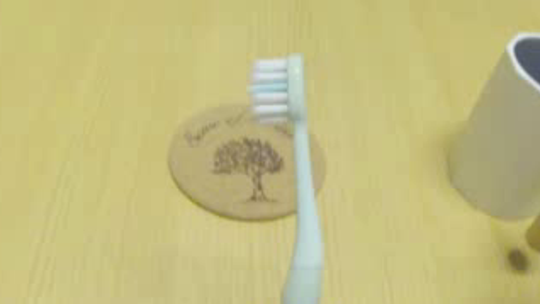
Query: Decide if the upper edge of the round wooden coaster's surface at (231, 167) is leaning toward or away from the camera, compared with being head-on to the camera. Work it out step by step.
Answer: Normal (right, down, forward): x=0.20, y=-0.69, z=-0.70
Result: Away from the camera
